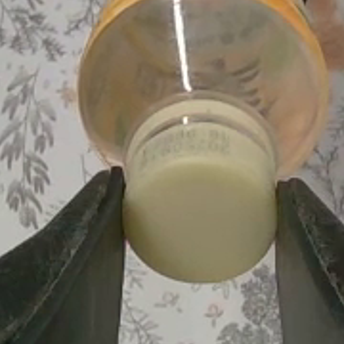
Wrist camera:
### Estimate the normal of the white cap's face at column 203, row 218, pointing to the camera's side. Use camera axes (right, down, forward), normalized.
[0.00, 0.52, -0.86]

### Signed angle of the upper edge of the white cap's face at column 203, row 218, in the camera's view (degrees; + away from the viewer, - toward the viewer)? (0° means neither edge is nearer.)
-35

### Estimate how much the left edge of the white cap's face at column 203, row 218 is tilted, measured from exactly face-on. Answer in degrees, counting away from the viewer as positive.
-3

